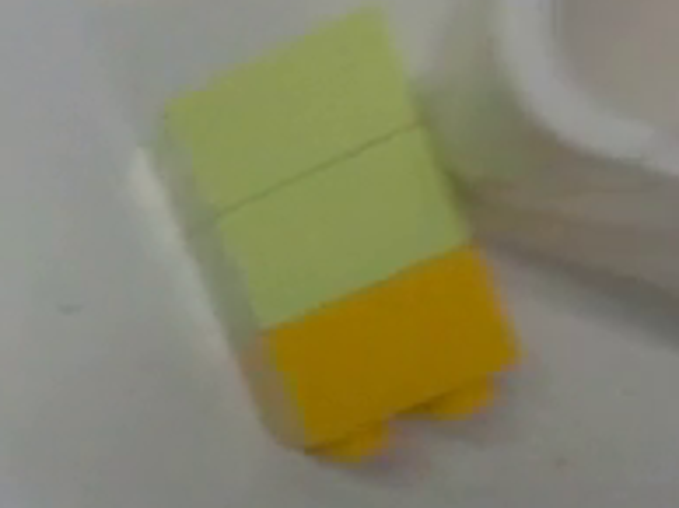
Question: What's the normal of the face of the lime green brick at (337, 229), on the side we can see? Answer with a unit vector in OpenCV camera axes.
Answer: (0.19, -0.07, -0.98)

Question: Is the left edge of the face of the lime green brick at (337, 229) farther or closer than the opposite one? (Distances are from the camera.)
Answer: Closer

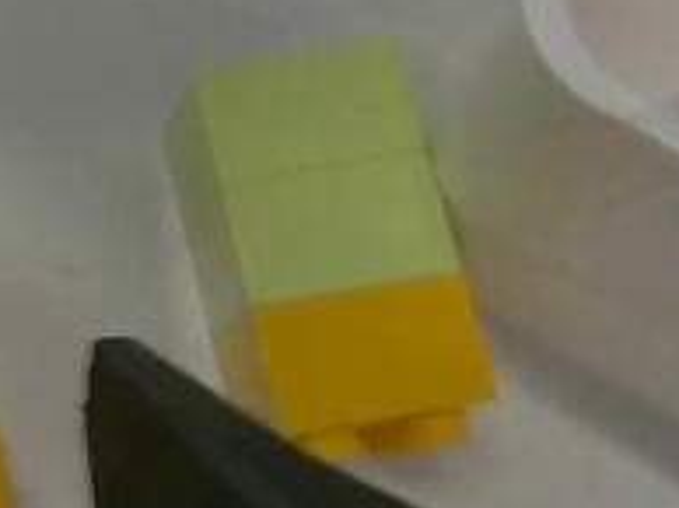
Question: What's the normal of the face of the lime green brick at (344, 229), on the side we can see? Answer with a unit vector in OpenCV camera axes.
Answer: (0.23, -0.21, -0.95)

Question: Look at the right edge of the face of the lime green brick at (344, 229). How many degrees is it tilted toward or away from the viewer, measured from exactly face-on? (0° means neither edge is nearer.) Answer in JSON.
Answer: {"direction": "away", "degrees": 14}

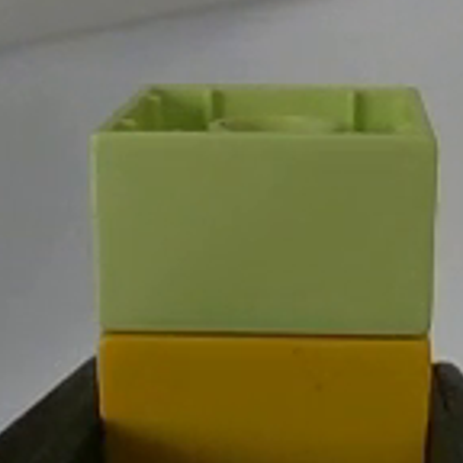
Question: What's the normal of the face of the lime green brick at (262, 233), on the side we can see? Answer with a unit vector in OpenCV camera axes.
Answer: (-0.10, 0.28, -0.95)

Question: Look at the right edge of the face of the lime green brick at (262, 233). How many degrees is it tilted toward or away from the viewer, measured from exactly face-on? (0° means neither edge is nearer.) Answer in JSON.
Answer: {"direction": "toward", "degrees": 5}

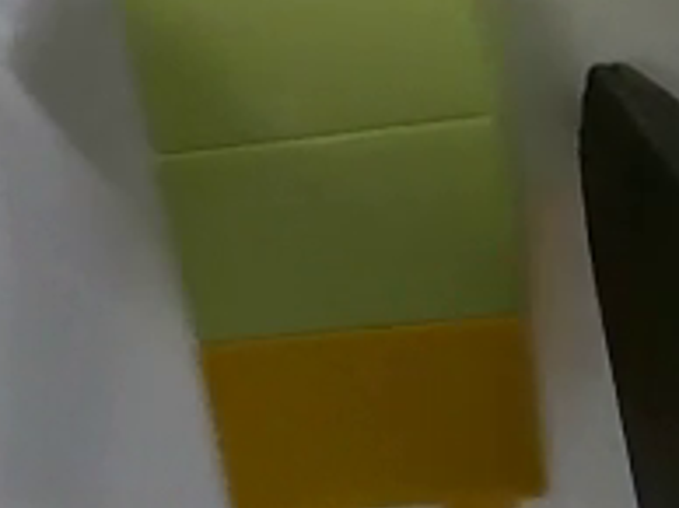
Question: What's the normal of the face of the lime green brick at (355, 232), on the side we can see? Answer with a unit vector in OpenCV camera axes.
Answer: (-0.14, 0.43, -0.89)

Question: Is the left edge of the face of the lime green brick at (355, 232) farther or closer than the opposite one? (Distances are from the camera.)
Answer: Farther

